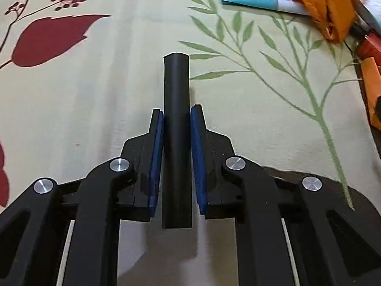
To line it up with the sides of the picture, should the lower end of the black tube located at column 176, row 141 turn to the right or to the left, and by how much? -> 0 degrees
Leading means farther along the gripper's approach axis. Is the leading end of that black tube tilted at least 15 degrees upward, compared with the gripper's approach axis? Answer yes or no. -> Yes
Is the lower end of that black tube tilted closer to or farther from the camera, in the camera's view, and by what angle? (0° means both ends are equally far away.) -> 19 degrees closer to the camera
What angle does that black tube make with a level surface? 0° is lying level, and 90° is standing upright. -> 4 degrees
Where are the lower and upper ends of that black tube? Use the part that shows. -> column 176, row 228 and column 176, row 53
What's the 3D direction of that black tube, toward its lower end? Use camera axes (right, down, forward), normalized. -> (0.03, 0.96, -0.28)
